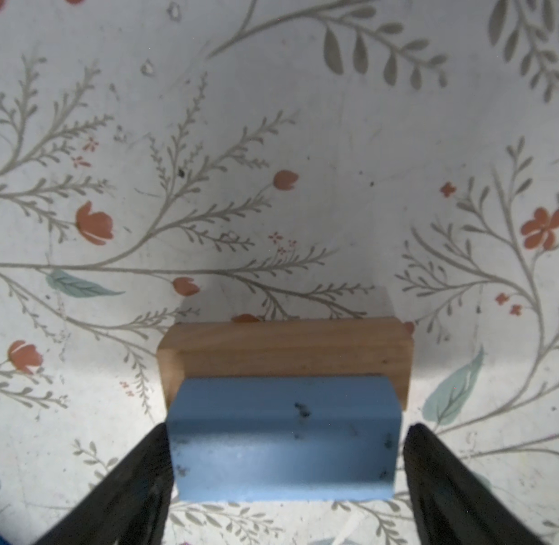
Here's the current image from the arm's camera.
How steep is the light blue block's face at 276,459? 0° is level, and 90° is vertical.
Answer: 4°
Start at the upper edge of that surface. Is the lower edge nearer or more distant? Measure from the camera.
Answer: more distant
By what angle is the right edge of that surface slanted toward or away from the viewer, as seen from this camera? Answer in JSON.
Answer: {"direction": "toward", "degrees": 3}
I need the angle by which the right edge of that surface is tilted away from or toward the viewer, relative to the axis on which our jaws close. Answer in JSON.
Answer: {"direction": "toward", "degrees": 1}
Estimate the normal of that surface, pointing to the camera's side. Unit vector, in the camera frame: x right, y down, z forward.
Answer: x=-0.04, y=0.26, z=-0.96
